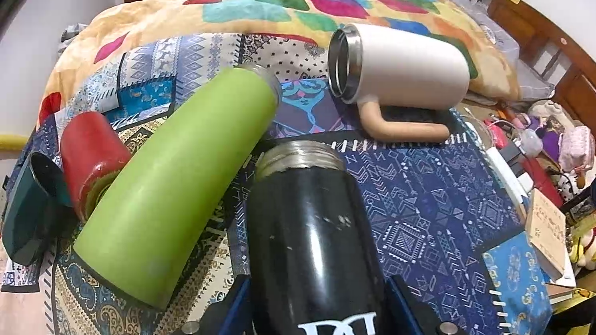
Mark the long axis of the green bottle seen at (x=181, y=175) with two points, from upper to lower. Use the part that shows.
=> (x=265, y=68) and (x=122, y=297)
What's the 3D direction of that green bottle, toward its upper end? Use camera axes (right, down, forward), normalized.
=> (0.31, -0.74, 0.59)
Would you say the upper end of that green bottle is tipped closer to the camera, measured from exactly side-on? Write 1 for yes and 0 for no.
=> 0
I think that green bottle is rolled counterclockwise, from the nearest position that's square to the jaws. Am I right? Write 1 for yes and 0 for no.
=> 0
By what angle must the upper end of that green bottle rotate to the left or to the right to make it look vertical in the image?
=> turn it to the left by 32 deg
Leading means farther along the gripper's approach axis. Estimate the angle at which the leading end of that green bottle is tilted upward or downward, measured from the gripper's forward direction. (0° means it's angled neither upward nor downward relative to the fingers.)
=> upward by 46 deg
